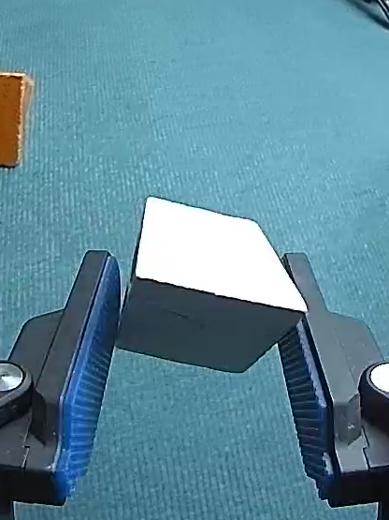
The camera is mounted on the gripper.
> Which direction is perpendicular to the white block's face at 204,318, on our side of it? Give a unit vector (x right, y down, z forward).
x=-0.12, y=0.80, z=-0.59
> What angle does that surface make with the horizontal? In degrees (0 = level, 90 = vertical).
88 degrees.
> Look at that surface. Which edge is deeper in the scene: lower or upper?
The lower edge.
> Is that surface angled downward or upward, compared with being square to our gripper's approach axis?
Downward.
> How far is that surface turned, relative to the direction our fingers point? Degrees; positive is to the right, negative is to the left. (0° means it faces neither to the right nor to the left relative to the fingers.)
-8
